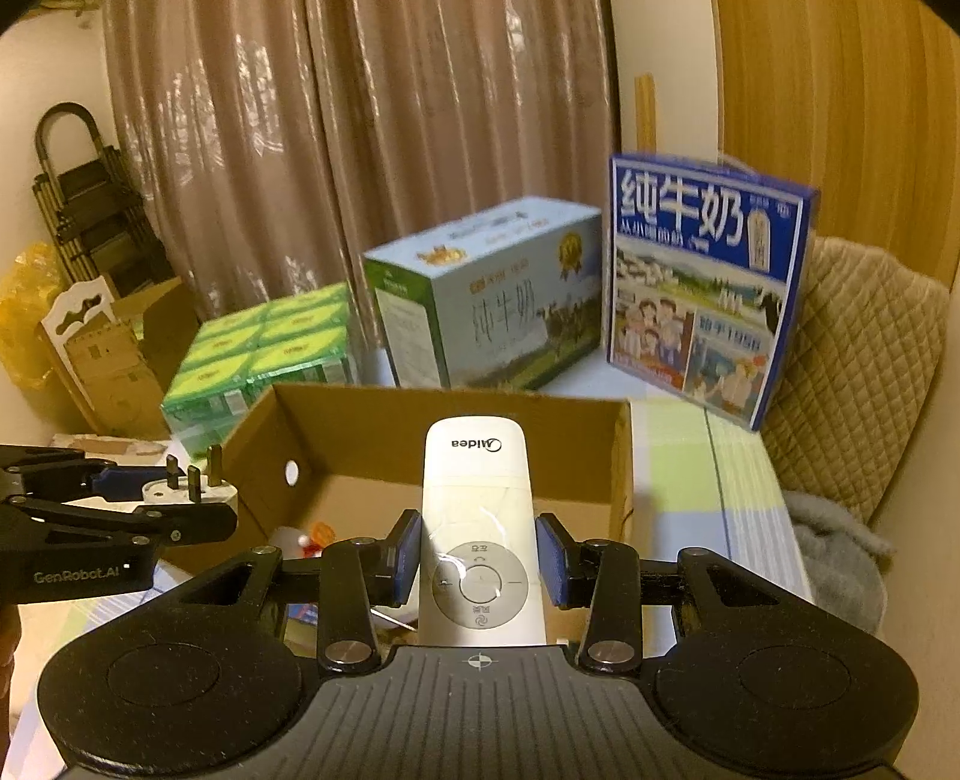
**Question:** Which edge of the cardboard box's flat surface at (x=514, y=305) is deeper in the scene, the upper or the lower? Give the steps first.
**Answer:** Normal (right, down, forward): x=0.68, y=0.37, z=-0.64
Result: lower

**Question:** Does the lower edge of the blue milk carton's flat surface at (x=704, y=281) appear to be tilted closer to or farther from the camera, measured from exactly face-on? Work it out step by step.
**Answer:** Normal (right, down, forward): x=-0.73, y=0.47, z=-0.49
Result: farther

